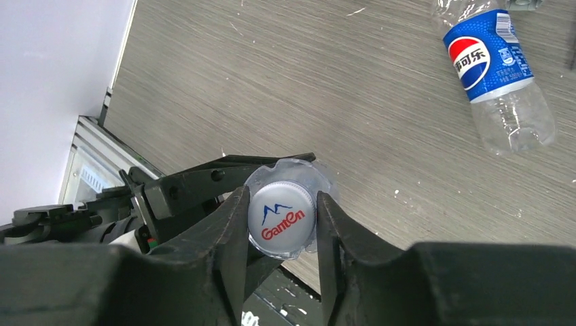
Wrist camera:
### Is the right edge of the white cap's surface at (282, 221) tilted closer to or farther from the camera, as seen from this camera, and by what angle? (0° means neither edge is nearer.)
4° closer.

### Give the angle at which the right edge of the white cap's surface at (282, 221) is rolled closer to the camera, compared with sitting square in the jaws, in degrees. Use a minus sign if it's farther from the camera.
3

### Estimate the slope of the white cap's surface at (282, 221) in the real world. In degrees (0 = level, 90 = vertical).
23°.

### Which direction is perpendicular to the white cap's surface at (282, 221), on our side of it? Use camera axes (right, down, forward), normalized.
[-0.05, 0.02, -1.00]

